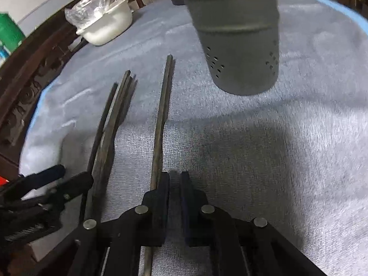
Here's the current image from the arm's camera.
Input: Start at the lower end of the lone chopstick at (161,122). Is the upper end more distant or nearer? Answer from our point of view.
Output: more distant
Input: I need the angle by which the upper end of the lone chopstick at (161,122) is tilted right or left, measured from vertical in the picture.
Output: 8° right
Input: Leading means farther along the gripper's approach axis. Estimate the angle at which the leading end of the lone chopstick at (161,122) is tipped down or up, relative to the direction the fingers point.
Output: 44° up
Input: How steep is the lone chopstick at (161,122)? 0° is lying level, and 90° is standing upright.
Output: 1°
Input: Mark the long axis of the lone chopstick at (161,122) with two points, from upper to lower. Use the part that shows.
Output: (171,55) and (153,190)
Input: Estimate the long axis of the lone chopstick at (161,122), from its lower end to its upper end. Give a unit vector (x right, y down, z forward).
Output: (0.04, -0.87, 0.50)
